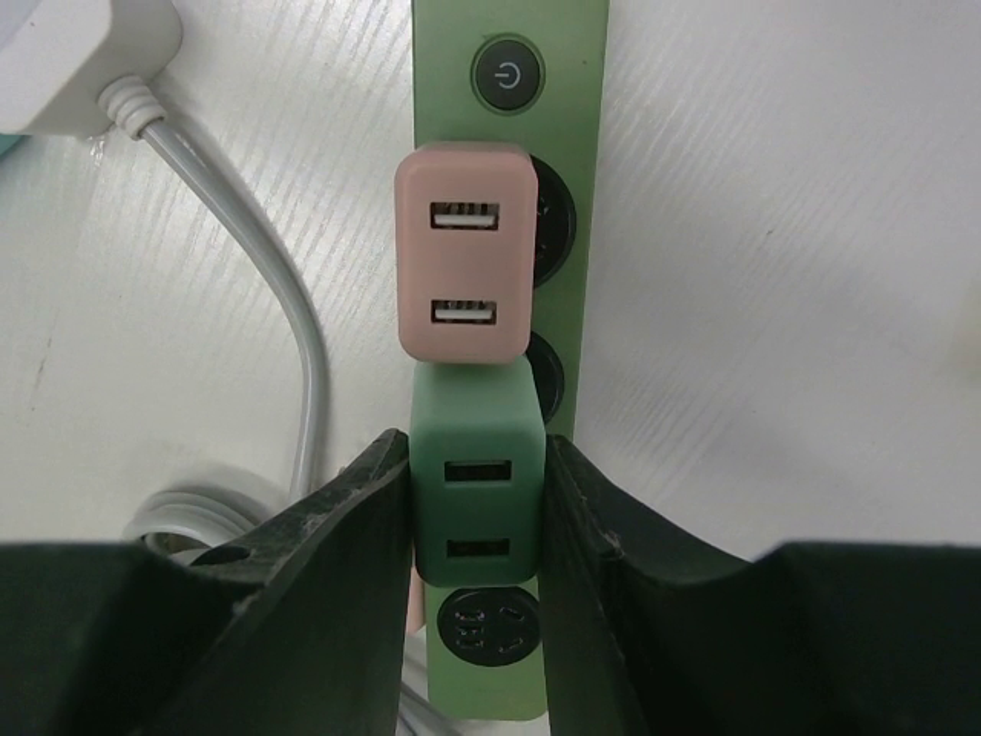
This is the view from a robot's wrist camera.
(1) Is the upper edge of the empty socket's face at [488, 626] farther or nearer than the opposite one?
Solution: nearer
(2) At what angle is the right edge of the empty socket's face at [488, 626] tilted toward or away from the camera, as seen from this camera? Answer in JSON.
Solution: {"direction": "toward", "degrees": 1}
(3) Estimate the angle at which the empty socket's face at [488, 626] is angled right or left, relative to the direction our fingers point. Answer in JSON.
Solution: {"direction": "left", "degrees": 1}
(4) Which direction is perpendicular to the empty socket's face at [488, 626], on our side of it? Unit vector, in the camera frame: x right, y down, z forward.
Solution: x=-0.01, y=0.37, z=-0.93
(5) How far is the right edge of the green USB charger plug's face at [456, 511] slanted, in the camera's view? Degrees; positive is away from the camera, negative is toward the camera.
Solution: 0
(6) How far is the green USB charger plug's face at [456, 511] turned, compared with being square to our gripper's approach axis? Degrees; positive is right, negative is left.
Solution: 3
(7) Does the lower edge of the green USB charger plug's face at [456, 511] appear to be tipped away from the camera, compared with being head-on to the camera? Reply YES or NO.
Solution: YES
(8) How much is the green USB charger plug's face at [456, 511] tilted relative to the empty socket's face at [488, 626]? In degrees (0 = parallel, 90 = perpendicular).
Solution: 3 degrees
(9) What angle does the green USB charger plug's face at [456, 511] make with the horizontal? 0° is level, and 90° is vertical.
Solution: 4 degrees
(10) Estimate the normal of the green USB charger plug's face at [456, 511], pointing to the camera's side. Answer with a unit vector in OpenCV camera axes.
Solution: x=0.05, y=0.36, z=-0.93
